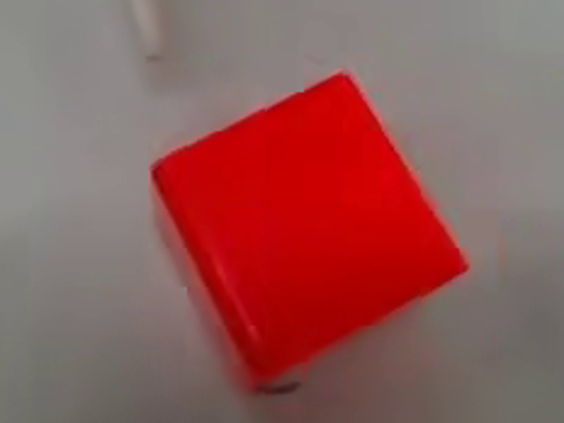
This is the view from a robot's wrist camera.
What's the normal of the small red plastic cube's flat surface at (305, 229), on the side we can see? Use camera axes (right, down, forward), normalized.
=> x=0.06, y=-0.35, z=-0.94
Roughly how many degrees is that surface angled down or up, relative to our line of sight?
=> 19 degrees up.
